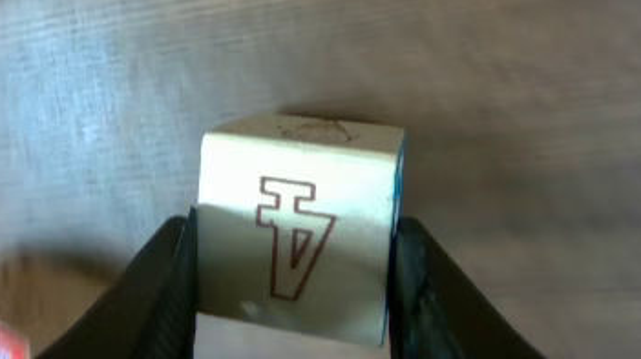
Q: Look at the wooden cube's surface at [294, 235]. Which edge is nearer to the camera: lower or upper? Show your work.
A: Normal (right, down, forward): [-0.15, 0.25, -0.96]
Result: upper
